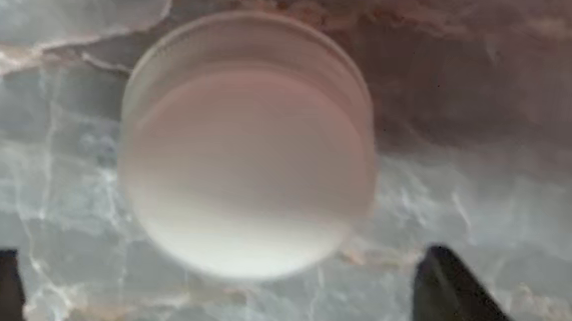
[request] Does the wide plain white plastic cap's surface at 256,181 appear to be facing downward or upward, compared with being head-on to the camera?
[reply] Downward.
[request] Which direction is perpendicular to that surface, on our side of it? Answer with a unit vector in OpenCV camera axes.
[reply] [0.03, 0.57, -0.82]
